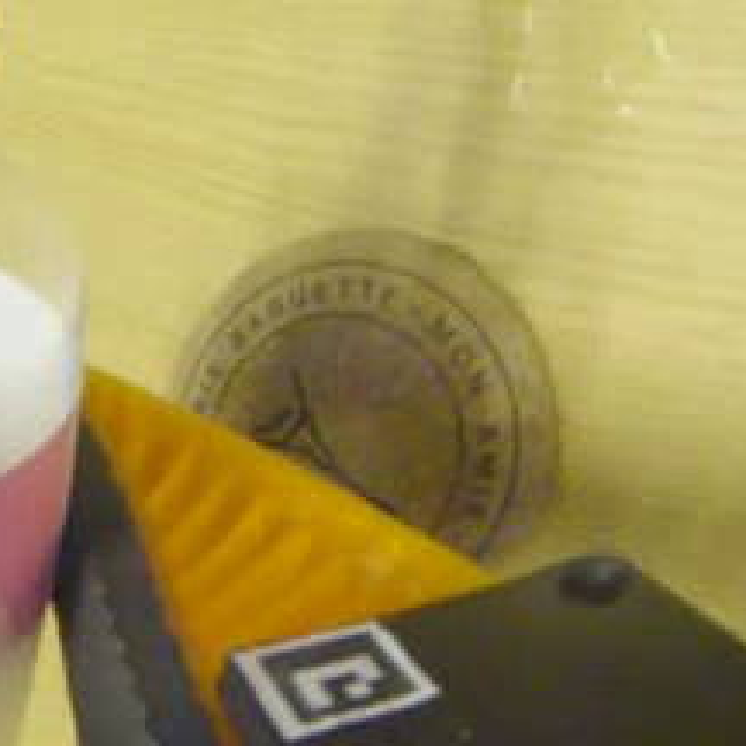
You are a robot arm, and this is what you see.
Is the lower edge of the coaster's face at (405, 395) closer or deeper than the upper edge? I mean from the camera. Deeper
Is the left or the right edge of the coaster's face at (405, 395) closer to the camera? Right
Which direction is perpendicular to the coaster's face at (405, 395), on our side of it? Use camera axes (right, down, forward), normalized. x=-0.56, y=0.10, z=-0.82
